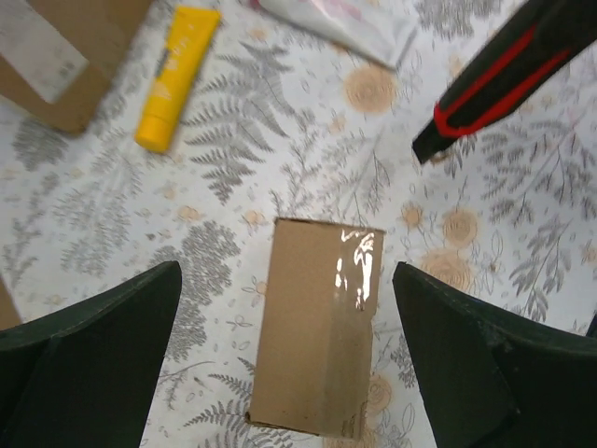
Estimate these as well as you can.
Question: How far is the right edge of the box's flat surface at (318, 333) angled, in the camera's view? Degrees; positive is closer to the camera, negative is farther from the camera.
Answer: 3

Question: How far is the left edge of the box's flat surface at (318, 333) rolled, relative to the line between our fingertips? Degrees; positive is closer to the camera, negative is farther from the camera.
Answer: -7

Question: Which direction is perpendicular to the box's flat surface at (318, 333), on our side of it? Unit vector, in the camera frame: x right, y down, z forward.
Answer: [-0.10, -0.20, -0.98]

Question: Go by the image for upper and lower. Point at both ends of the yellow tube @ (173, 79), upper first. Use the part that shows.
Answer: (200, 1) and (149, 150)

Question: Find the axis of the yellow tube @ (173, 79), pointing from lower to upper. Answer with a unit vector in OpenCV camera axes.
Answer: [0.19, -0.94, 0.28]

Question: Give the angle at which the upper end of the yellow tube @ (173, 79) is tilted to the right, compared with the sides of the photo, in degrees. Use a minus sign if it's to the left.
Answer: 19

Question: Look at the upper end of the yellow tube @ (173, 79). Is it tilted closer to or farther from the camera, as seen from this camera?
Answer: Farther

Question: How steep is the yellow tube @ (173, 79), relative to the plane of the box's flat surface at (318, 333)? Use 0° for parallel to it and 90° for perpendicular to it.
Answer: 6 degrees

